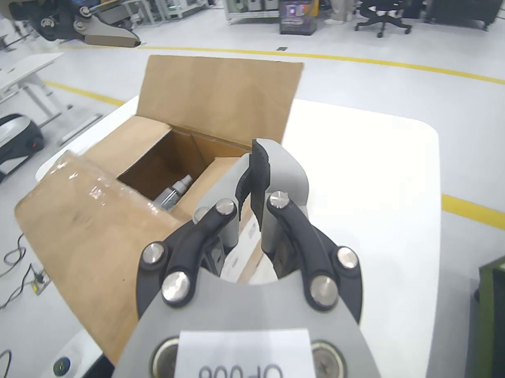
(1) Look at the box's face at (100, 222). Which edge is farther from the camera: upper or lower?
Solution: upper
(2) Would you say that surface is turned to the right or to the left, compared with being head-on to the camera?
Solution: left
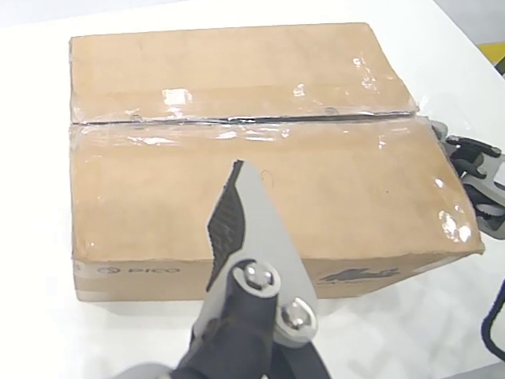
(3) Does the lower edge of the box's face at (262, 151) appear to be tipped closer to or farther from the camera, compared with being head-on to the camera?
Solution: closer
